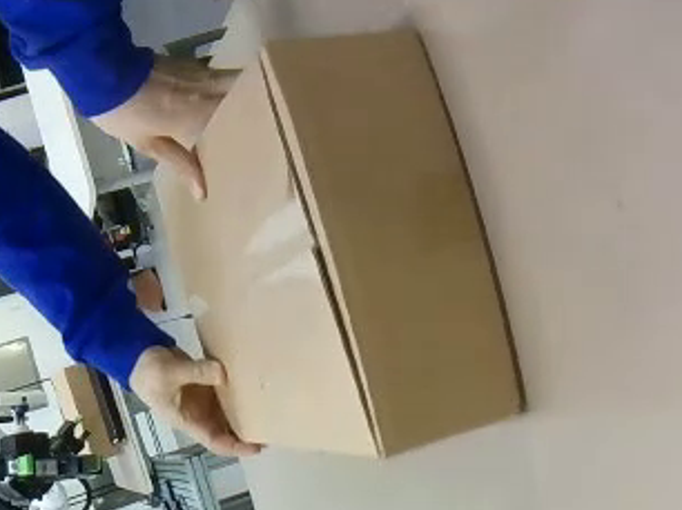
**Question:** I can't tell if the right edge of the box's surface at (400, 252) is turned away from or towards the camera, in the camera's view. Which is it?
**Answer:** away from the camera

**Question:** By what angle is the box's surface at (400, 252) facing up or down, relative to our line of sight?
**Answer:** 15 degrees up

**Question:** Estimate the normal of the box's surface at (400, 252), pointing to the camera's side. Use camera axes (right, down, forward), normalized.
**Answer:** (0.38, -0.24, -0.90)

